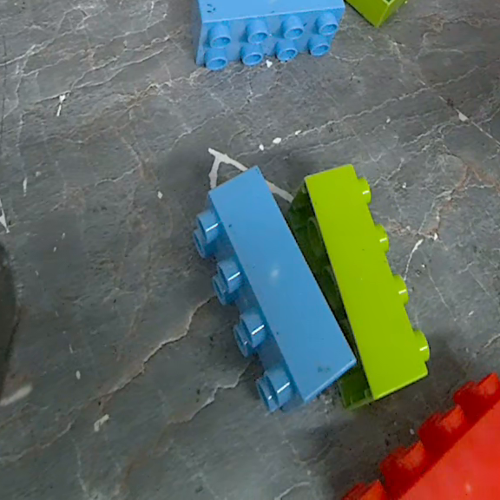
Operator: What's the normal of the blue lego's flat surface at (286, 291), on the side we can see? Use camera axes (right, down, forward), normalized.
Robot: [0.12, -0.25, -0.96]
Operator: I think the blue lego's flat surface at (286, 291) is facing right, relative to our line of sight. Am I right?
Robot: yes
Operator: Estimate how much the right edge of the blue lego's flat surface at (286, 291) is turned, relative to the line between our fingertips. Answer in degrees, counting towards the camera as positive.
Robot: -11
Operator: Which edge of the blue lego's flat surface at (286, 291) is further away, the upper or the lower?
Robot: upper
